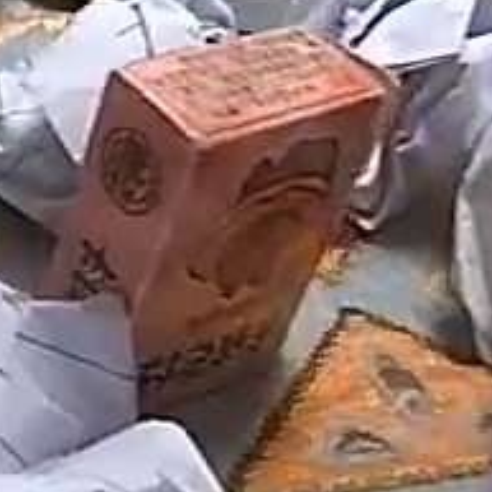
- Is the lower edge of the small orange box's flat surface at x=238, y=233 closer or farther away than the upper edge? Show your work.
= Normal (right, down, forward): [0.67, 0.60, -0.45]
Result: farther away
